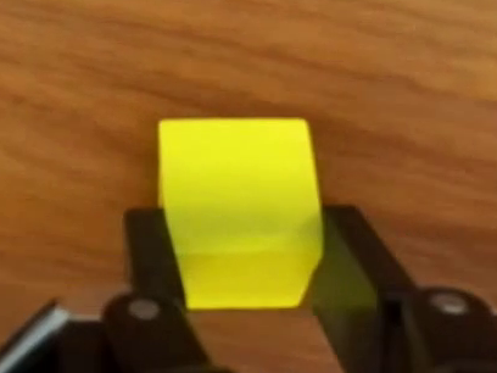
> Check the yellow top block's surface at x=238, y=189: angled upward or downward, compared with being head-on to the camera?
up
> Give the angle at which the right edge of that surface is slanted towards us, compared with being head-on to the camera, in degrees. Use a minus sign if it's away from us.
-8
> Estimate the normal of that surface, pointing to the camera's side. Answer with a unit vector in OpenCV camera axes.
(0.13, -0.45, -0.88)
